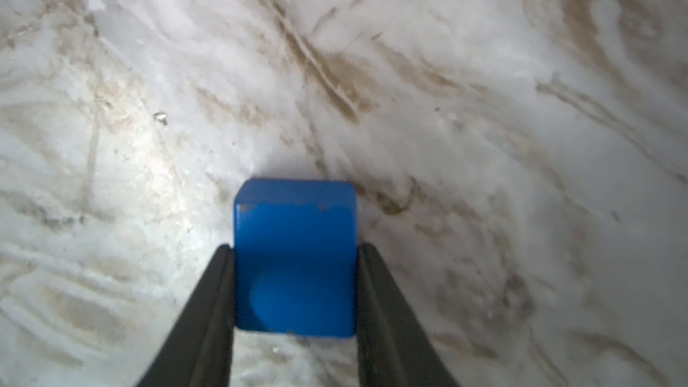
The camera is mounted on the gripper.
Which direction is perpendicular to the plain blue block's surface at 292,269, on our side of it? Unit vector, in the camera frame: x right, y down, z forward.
(0.04, 0.38, -0.92)
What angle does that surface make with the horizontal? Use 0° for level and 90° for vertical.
2 degrees
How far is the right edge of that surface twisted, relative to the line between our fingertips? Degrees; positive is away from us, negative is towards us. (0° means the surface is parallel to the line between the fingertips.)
-5
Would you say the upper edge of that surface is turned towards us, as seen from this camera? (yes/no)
yes
